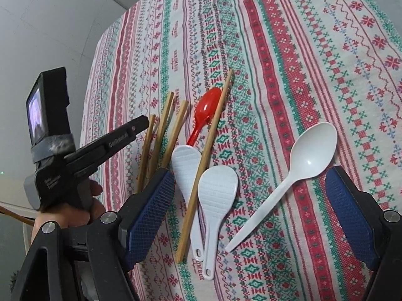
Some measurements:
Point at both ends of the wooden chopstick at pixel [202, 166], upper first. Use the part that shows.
[231, 69] and [177, 263]
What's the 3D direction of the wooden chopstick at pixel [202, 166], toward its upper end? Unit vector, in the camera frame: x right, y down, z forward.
(0.28, -0.96, -0.02)
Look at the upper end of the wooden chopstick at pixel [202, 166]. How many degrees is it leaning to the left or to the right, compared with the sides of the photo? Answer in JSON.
{"direction": "right", "degrees": 16}
